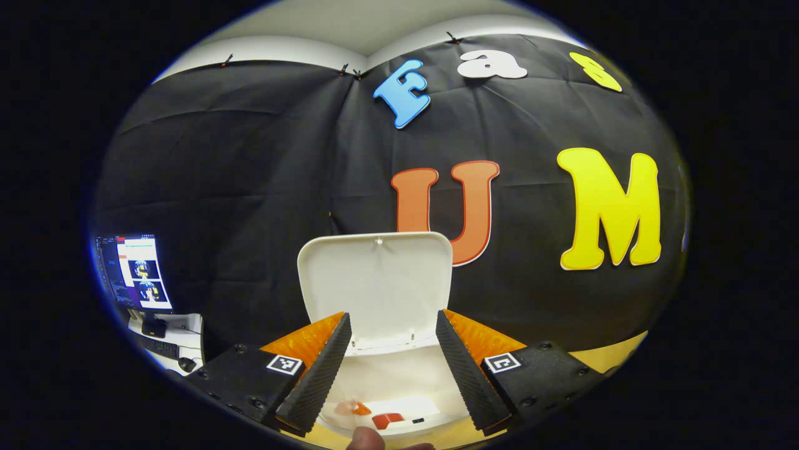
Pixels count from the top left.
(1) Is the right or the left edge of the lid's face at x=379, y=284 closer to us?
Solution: left
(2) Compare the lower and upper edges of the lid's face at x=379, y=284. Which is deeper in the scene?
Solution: lower
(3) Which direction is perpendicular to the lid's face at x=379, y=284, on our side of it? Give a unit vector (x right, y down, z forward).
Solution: [0.31, 0.15, -0.94]
